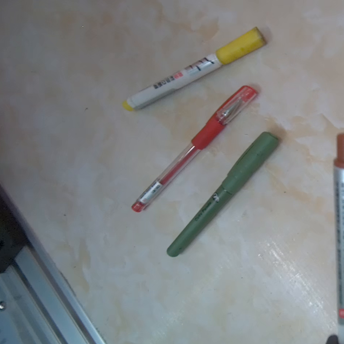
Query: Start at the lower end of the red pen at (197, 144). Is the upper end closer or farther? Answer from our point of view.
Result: closer
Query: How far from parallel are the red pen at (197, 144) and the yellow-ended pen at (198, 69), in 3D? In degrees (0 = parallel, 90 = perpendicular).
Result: 20°
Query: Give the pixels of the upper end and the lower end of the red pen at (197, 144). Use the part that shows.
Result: (252, 86) and (134, 211)
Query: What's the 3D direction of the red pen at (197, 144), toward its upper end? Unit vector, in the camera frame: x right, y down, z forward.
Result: x=0.54, y=-0.66, z=-0.52
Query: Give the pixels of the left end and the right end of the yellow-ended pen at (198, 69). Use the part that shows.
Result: (124, 108) and (262, 35)
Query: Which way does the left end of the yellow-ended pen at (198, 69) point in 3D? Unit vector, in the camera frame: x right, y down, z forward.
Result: x=-0.66, y=0.36, z=0.66
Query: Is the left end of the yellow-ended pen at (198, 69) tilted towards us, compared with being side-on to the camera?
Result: no
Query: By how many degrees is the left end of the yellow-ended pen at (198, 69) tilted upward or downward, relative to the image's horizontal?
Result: down by 28°
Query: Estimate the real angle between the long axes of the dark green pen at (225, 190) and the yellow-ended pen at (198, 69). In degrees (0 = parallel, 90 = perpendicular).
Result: 25°
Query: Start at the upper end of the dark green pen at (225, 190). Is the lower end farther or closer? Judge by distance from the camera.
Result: farther
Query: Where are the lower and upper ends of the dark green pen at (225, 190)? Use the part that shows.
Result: (170, 256) and (273, 134)
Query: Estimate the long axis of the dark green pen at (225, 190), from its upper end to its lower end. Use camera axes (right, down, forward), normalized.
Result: x=-0.50, y=0.72, z=0.49
